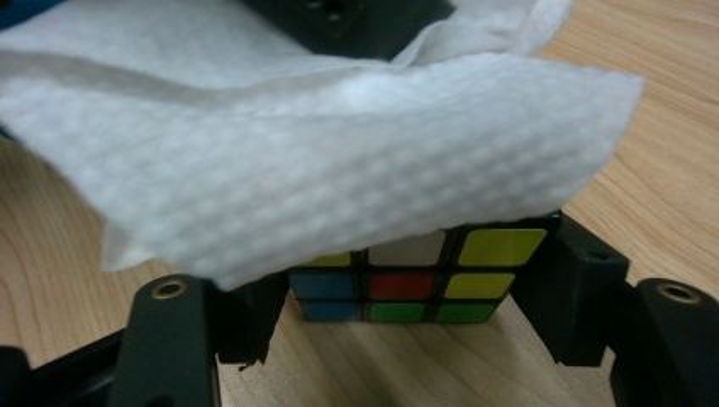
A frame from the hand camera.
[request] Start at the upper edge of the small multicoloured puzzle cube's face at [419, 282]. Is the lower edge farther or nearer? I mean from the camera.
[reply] farther
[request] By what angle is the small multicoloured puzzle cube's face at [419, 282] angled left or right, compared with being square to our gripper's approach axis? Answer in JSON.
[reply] {"direction": "none", "degrees": 0}
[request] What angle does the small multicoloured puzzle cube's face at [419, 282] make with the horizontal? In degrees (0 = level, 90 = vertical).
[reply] 84°
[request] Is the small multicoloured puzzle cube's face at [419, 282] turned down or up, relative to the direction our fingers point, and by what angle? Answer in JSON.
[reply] {"direction": "down", "degrees": 29}
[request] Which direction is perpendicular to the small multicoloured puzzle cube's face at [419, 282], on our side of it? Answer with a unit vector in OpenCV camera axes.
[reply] x=-0.01, y=0.74, z=-0.68
